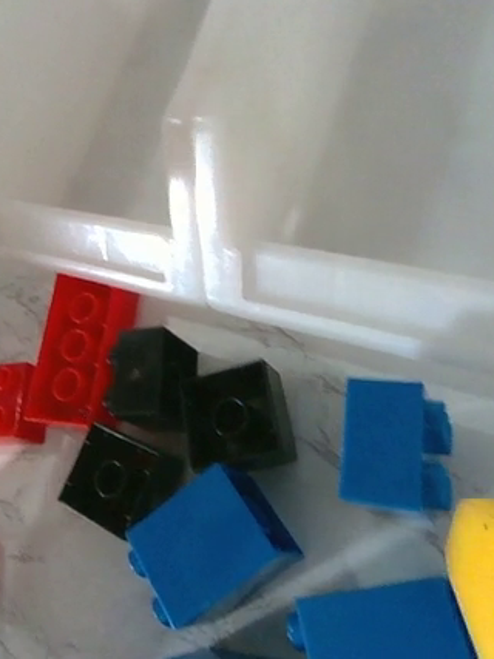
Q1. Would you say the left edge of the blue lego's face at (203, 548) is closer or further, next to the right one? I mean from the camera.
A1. further

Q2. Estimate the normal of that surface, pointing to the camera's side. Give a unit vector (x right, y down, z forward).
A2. (-0.32, -0.32, -0.89)

